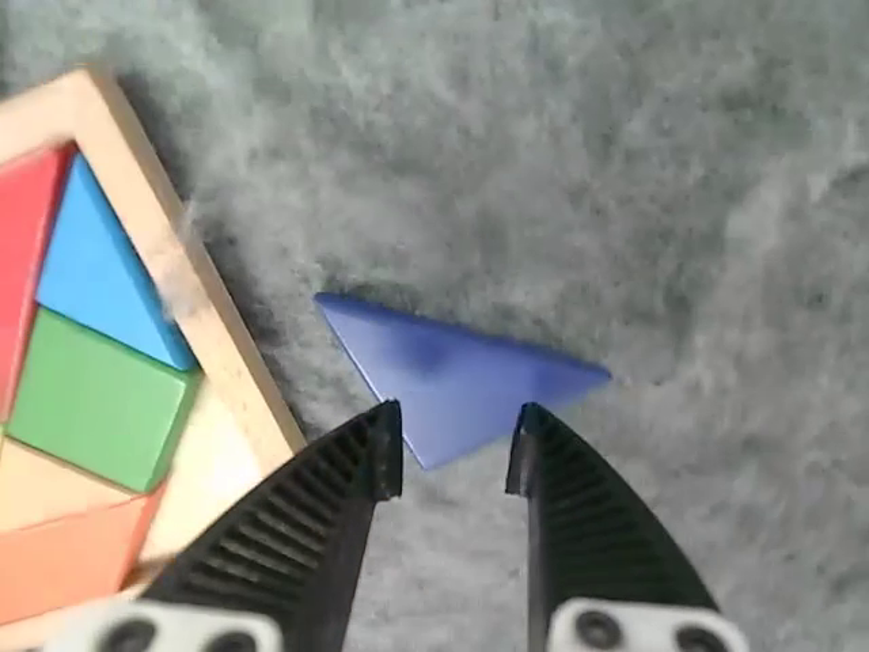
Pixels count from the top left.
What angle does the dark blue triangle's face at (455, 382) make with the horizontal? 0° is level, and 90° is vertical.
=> 5 deg
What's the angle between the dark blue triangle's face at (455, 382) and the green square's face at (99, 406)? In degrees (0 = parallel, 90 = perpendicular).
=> 5 deg
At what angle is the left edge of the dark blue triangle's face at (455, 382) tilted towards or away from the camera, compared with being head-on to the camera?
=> 0 deg
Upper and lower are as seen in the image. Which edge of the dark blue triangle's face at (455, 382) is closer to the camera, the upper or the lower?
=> Upper
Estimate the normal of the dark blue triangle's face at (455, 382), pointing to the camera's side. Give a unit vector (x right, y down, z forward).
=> x=-0.04, y=0.43, z=-0.90
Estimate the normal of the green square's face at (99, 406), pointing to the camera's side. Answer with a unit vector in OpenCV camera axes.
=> x=-0.07, y=0.35, z=-0.93
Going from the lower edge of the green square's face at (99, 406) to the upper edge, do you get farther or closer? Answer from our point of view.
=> Closer
